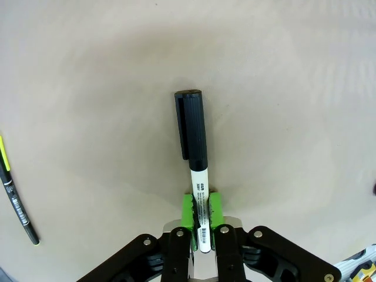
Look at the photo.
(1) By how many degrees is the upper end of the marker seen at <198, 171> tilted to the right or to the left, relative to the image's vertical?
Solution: 7° left
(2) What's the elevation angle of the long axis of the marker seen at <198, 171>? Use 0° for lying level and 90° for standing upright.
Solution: 4°
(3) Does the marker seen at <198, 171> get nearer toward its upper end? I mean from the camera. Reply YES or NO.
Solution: YES
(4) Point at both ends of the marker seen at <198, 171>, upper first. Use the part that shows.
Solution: <187, 90> and <208, 252>
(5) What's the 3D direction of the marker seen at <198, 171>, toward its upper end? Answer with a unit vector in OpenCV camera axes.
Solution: [-0.13, -0.94, -0.31]
